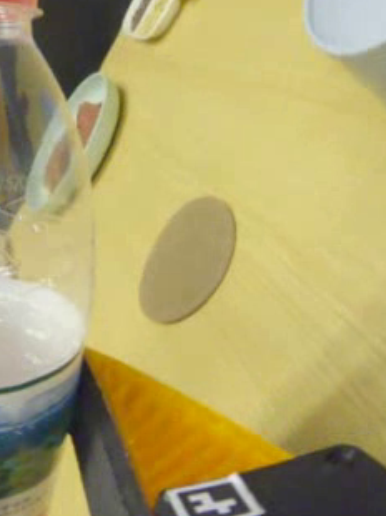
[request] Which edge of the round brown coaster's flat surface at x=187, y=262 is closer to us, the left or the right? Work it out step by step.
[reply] Normal (right, down, forward): [-0.72, -0.37, -0.59]
Result: right
